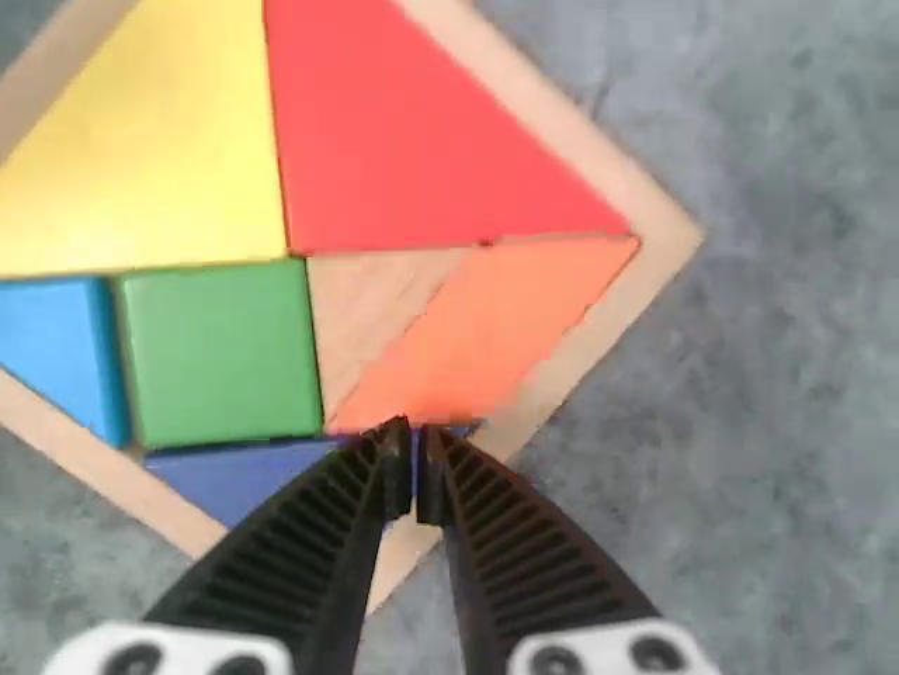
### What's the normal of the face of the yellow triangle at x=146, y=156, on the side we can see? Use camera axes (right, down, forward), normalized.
[0.06, 0.13, -0.99]

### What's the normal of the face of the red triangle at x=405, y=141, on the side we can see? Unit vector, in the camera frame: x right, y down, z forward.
[0.10, 0.14, -0.98]

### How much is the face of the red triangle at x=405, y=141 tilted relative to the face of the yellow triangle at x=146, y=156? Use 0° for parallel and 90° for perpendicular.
3°.

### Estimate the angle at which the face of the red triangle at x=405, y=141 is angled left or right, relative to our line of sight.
2° right.

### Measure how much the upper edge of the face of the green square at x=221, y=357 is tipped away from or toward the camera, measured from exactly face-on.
11° toward.

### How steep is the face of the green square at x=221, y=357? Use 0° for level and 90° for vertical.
0°.

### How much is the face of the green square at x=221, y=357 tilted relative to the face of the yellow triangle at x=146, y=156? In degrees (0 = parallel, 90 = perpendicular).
2°.

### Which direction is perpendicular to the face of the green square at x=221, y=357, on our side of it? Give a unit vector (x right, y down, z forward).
[0.09, 0.15, -0.98]

